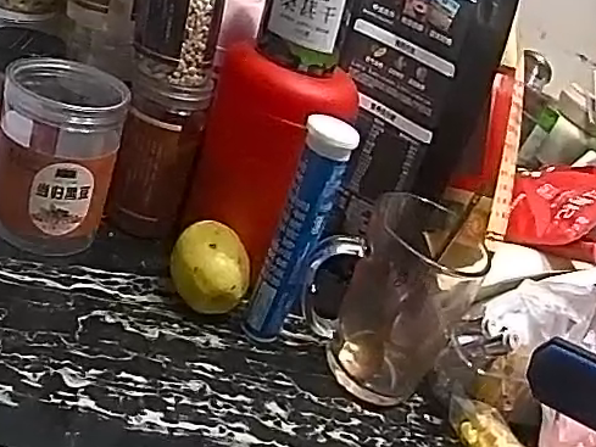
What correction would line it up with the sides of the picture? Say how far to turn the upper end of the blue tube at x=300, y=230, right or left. turn it left by 20 degrees
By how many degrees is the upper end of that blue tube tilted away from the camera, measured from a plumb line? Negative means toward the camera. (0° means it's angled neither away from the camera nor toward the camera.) 0
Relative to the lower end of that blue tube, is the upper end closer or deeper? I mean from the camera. closer
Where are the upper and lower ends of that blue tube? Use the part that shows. x=337, y=118 and x=256, y=339
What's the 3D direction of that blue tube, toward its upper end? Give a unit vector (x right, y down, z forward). (0.34, -0.84, -0.42)
